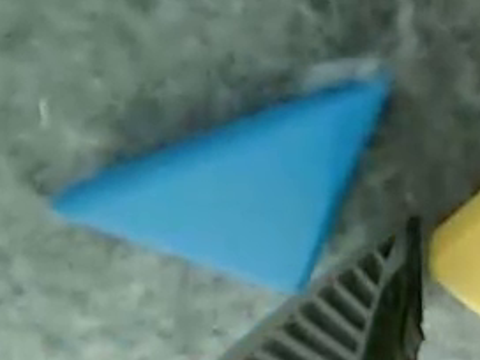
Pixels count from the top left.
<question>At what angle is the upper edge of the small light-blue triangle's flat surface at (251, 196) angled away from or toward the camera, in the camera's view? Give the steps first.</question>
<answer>Normal (right, down, forward): [-0.25, 0.42, -0.87]
Result: Toward by 27°</answer>
